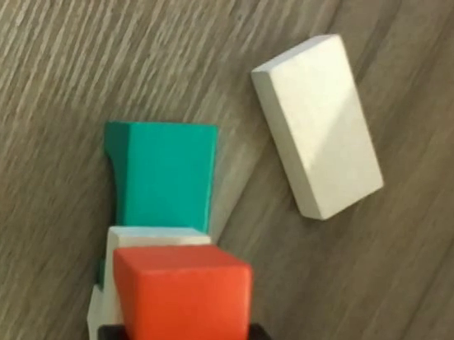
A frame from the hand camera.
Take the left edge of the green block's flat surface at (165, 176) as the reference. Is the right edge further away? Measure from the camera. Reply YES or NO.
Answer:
YES
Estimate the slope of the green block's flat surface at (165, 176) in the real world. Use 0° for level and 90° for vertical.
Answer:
3°
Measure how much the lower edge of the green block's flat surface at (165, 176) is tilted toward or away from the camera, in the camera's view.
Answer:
Away by 4°
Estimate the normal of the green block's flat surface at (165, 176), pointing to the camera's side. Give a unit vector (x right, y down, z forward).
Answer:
[0.38, 0.07, -0.92]
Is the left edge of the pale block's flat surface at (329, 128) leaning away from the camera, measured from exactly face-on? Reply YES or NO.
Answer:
NO
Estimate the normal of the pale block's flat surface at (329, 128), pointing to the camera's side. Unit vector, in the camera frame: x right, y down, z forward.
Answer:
[0.41, 0.12, -0.90]
